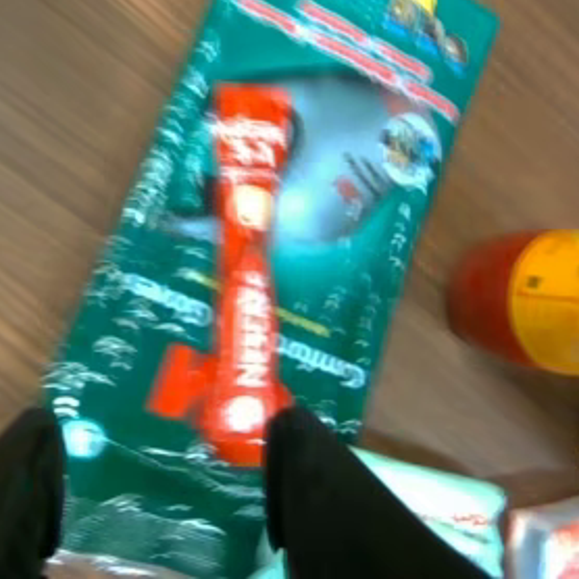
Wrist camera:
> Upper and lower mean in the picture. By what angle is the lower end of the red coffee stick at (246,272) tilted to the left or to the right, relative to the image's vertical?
Left by 1°.
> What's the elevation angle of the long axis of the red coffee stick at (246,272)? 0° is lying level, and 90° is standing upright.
1°.
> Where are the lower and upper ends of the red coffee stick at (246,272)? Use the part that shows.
(241,465) and (250,87)
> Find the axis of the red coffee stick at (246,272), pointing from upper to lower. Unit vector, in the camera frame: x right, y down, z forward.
x=-0.03, y=1.00, z=0.01
